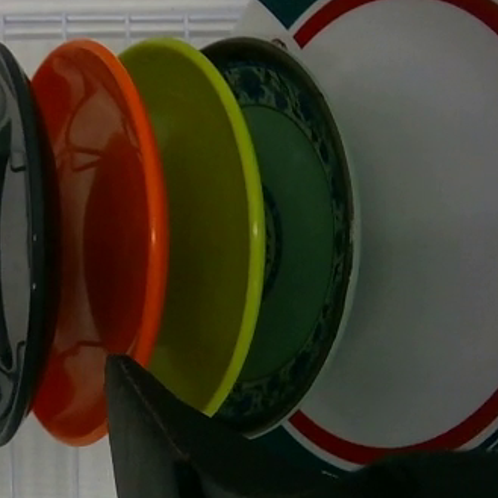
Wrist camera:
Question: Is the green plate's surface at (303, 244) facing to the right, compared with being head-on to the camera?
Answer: No

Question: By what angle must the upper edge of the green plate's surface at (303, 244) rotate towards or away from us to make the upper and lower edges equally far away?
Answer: Turn it towards us by 2°

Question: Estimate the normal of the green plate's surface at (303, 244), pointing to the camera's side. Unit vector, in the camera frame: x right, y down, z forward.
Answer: (-0.76, -0.02, -0.65)

